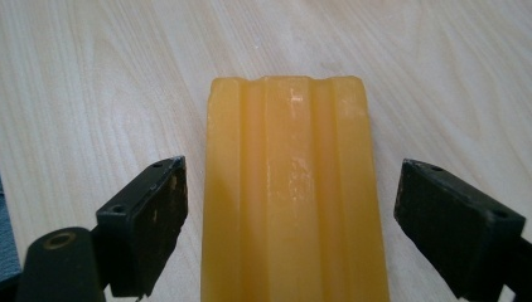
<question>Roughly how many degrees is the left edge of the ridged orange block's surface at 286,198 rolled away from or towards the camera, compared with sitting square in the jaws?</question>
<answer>1° towards</answer>
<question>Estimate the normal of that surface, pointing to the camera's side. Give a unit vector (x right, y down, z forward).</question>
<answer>(0.03, -0.23, -0.97)</answer>
